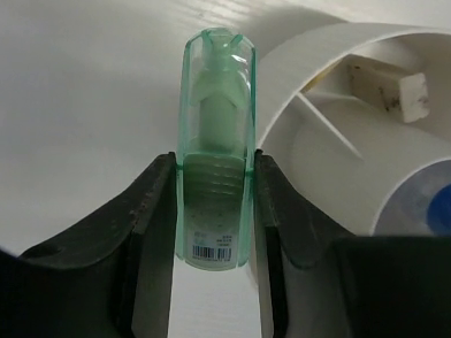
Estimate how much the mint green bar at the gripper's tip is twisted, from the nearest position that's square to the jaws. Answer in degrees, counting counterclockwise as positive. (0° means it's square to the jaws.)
-6
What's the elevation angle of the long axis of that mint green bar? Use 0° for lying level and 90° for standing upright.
6 deg.
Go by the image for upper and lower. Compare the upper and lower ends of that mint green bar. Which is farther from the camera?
Lower.
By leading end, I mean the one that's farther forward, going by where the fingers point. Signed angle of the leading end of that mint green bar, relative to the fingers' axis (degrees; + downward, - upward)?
-59
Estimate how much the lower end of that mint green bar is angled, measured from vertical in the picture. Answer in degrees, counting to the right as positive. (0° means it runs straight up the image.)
-4
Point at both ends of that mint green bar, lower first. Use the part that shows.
(207, 270) and (225, 28)
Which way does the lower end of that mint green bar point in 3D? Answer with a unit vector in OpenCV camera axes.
(-0.07, 0.89, 0.44)
